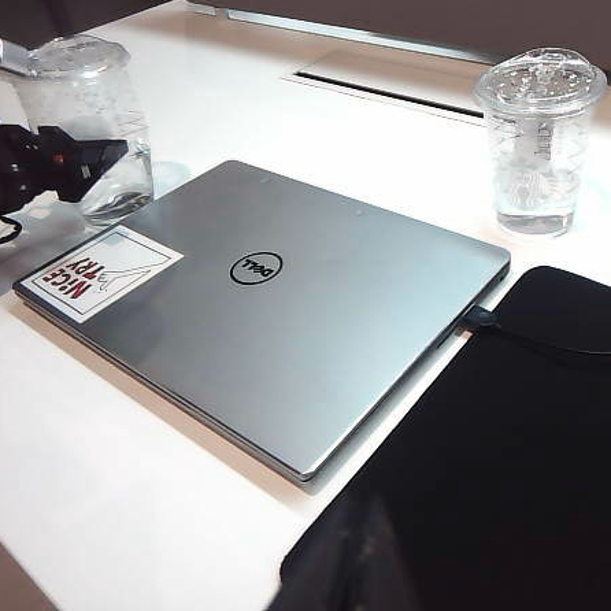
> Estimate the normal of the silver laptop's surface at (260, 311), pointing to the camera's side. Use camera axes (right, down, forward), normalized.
[-0.21, -0.74, -0.64]
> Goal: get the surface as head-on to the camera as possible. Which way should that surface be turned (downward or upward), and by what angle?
Turn it down by 49°.
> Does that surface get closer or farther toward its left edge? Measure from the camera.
Farther.
